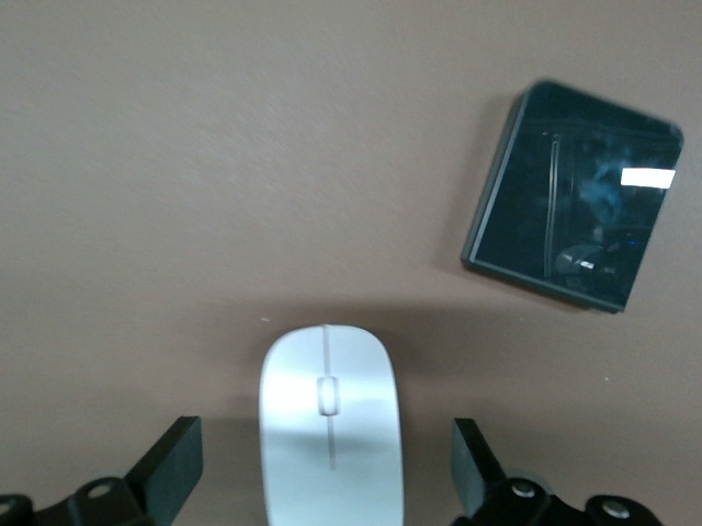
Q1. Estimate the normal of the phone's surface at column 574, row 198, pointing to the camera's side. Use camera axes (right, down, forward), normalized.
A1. x=0.00, y=0.09, z=-1.00

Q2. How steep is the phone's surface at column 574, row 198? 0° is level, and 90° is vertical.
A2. 1°.

